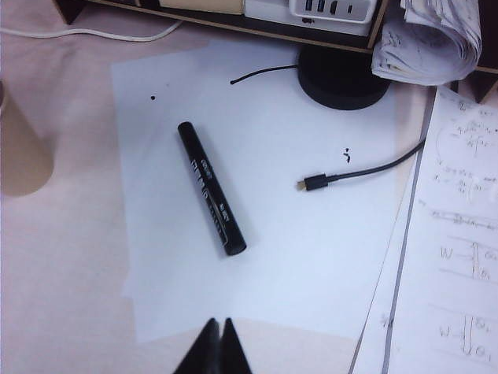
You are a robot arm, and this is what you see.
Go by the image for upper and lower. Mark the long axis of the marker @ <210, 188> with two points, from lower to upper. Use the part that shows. <237, 253> and <183, 122>
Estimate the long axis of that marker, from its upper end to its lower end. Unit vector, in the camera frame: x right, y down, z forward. (0.38, 0.79, -0.47)
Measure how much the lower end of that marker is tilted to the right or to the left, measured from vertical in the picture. To the right by 23 deg
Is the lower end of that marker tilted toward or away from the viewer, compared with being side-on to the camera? Toward the viewer
